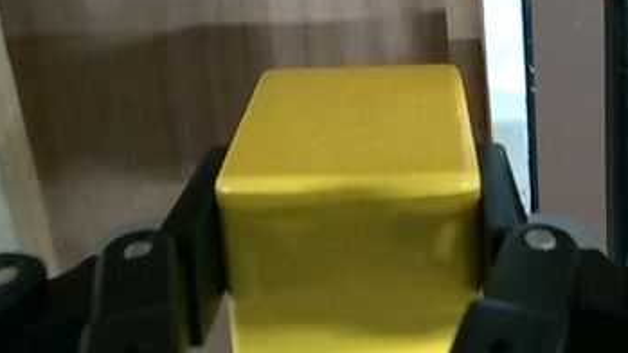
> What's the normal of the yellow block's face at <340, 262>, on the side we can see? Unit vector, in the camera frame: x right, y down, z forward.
[-0.10, 0.53, -0.85]
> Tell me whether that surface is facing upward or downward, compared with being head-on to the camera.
Downward
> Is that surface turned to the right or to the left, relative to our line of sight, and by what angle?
4° to the left
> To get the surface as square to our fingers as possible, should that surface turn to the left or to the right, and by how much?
0°
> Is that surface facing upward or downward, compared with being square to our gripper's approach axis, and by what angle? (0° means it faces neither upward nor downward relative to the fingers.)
5° downward
